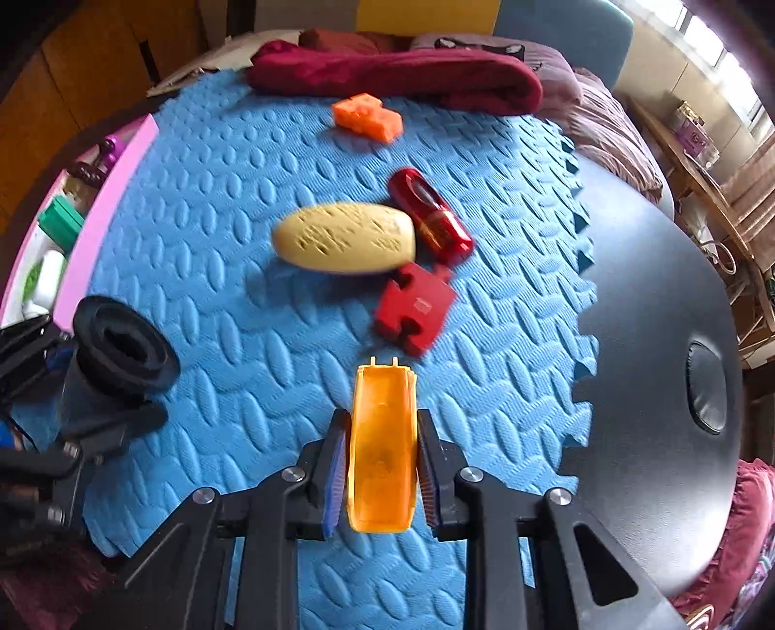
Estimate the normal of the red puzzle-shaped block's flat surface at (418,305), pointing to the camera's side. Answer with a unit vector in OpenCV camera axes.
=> [0.09, -0.38, -0.92]
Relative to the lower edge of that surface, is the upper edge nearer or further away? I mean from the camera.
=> Further away
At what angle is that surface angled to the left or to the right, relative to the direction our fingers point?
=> 4 deg right
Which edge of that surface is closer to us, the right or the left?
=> Left
